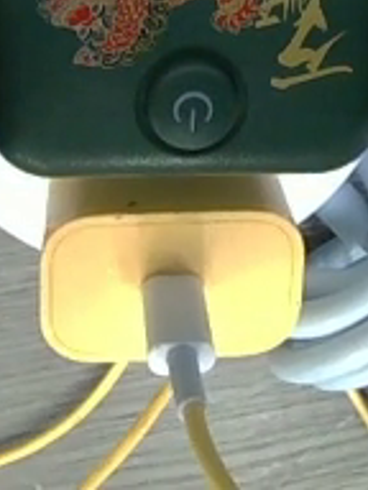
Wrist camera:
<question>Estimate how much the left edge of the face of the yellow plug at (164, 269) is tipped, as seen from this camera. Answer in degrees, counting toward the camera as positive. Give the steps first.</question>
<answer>Normal (right, down, forward): (0.06, 0.55, -0.83)
Result: 3</answer>
